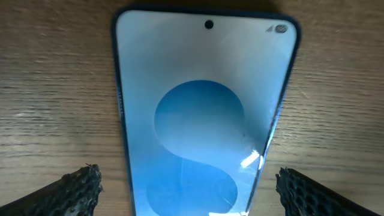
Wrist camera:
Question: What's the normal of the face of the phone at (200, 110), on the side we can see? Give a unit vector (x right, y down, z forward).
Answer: [0.04, 0.46, -0.89]

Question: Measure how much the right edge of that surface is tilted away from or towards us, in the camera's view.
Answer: 5° away

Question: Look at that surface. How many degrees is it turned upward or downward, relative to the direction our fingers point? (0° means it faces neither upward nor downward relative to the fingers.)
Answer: 1° down

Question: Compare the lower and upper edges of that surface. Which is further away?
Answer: lower

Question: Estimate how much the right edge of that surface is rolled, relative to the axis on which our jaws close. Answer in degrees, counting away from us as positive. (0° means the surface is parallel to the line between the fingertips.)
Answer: 2

